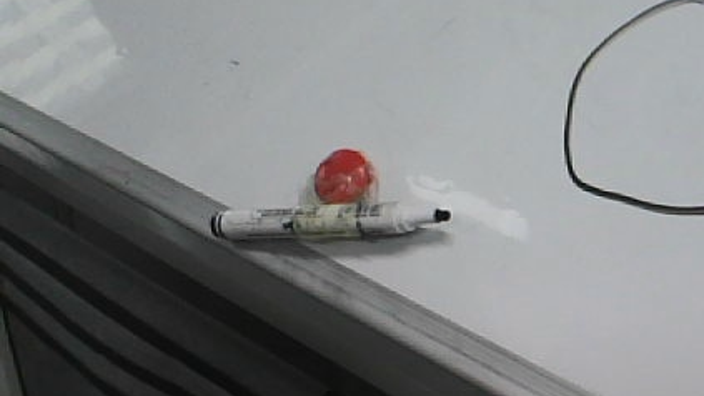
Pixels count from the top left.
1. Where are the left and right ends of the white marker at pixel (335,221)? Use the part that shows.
(210,227) and (450,215)
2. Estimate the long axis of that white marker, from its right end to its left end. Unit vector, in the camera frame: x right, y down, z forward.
x=-0.81, y=0.06, z=0.59
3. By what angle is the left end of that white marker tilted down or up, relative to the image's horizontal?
3 degrees down.
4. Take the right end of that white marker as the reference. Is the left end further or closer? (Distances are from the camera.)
Further.
